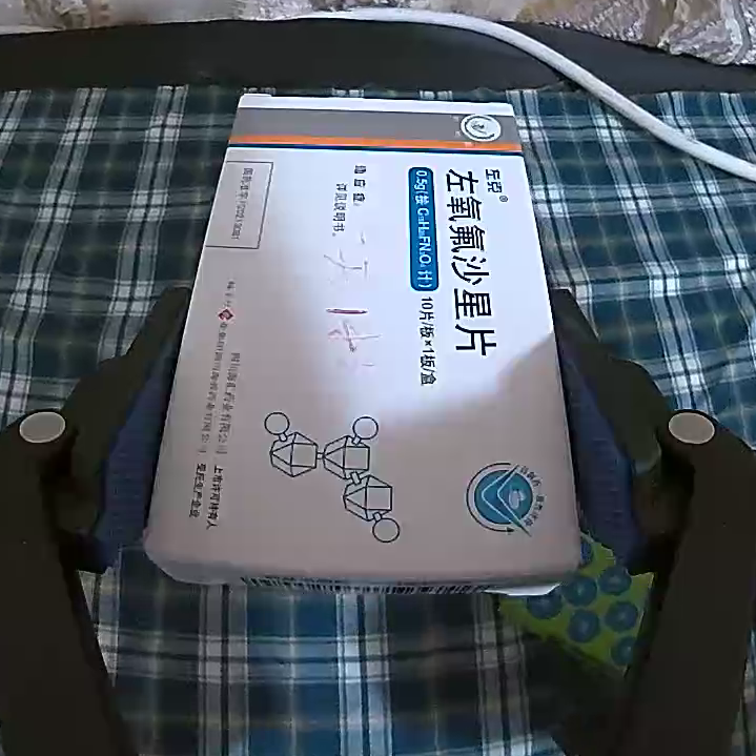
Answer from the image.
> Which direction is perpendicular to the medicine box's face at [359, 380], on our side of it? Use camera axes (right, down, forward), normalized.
[0.04, -0.39, -0.92]
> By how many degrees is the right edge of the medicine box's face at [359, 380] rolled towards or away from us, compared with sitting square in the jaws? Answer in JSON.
{"direction": "none", "degrees": 0}
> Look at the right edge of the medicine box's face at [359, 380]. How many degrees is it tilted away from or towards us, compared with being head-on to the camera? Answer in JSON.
{"direction": "away", "degrees": 1}
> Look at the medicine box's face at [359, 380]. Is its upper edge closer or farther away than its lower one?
farther away
